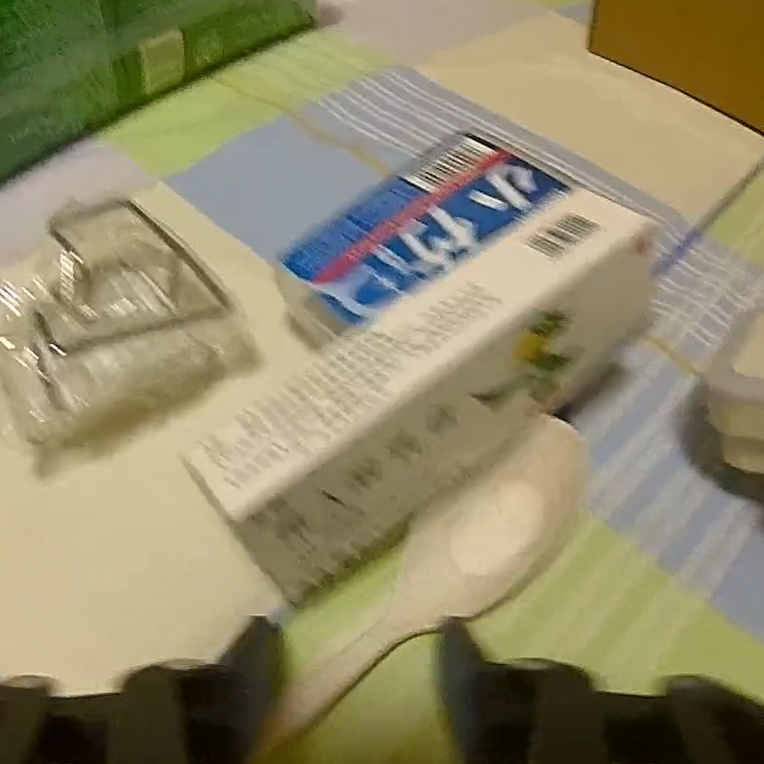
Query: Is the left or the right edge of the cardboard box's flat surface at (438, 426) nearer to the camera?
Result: left
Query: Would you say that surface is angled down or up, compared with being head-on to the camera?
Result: down
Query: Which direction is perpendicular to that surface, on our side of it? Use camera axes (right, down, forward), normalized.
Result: (0.54, 0.42, -0.72)
